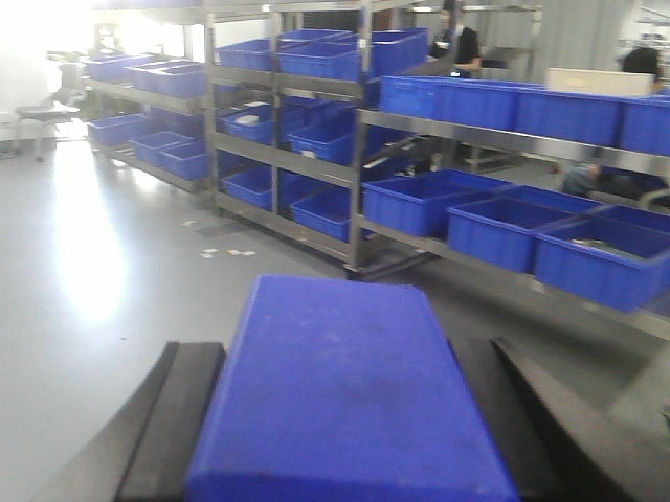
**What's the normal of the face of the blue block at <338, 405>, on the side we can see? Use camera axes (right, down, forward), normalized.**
x=0.04, y=-0.91, z=-0.42

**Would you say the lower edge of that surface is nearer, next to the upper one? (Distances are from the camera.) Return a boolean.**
True

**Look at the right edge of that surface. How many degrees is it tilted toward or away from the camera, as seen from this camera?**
3 degrees away

